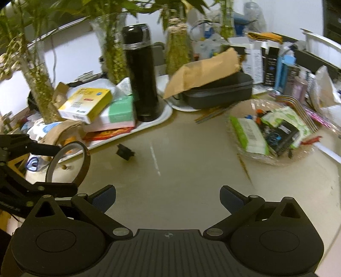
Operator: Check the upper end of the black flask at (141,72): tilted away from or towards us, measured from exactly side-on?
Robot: Towards us.
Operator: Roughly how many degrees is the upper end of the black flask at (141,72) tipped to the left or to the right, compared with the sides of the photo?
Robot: 9 deg to the left.
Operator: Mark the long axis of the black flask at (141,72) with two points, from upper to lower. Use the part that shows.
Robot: (134,24) and (149,121)
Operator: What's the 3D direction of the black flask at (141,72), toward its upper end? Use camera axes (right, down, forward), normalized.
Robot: (-0.07, -0.76, -0.65)
